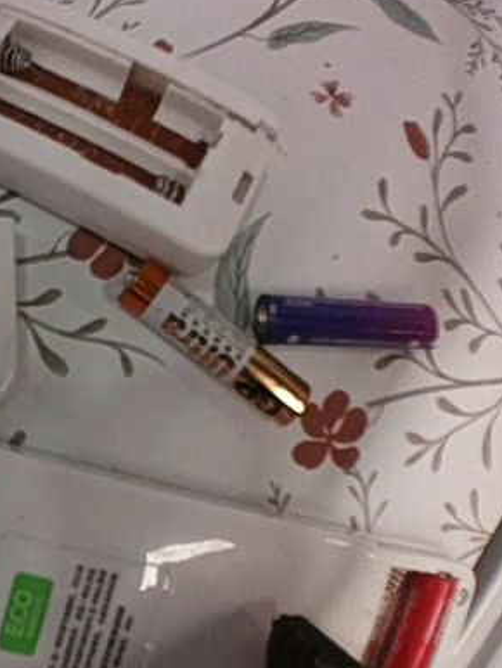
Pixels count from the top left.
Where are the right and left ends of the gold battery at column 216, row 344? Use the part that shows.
column 302, row 413 and column 129, row 276

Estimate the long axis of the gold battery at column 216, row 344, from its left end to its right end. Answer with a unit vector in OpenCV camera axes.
[0.76, 0.60, 0.25]

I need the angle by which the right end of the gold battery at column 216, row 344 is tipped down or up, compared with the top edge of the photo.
down by 38°

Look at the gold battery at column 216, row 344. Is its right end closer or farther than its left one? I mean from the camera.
farther

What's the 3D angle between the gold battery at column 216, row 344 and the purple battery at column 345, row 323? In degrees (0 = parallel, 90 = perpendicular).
35°

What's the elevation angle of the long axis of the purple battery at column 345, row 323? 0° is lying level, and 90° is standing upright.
2°

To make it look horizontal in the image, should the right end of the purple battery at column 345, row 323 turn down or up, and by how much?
turn it up by 4°

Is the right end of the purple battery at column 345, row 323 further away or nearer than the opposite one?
further away

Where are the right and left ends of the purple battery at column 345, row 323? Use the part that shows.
column 437, row 330 and column 253, row 318

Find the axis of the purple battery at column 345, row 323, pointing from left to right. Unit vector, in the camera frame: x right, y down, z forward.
[0.92, 0.04, 0.38]

